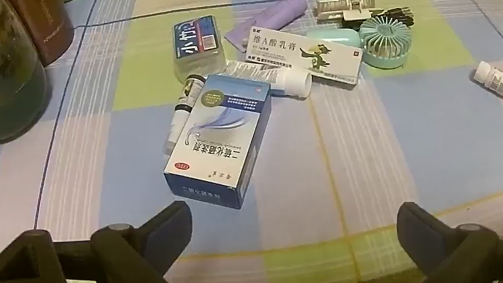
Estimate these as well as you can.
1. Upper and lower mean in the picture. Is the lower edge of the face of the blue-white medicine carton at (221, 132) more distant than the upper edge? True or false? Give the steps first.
Normal (right, down, forward): [-0.06, -0.59, -0.81]
Result: false
